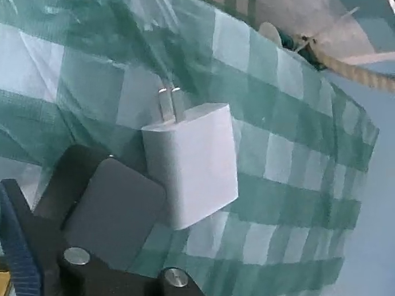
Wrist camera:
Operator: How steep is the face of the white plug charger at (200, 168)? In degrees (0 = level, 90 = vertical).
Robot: 1 deg
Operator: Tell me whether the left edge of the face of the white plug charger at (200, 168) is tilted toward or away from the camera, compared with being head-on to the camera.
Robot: toward
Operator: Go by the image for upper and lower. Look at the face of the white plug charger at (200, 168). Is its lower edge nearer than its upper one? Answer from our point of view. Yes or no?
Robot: no
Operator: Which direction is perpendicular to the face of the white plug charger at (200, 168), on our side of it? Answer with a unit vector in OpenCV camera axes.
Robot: (0.64, 0.10, -0.76)
